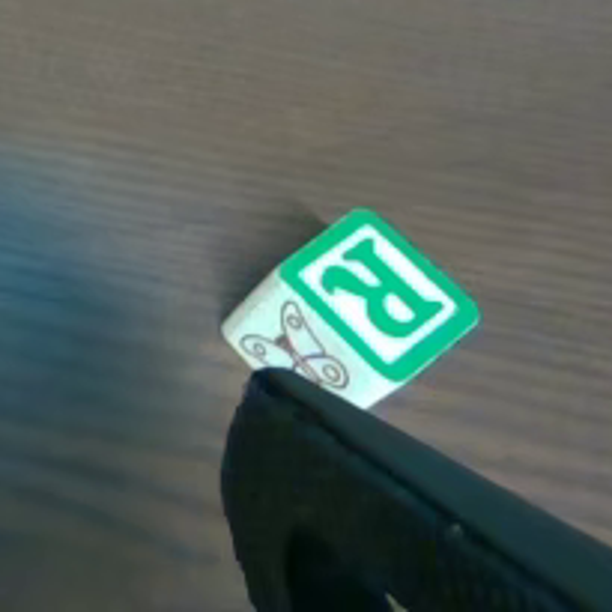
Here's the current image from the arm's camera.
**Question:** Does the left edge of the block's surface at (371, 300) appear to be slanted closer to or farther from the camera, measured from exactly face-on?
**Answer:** Closer.

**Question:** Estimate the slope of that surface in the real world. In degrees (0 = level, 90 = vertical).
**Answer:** 2°.

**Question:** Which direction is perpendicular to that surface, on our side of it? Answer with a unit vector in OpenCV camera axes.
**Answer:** x=0.40, y=-0.42, z=-0.81

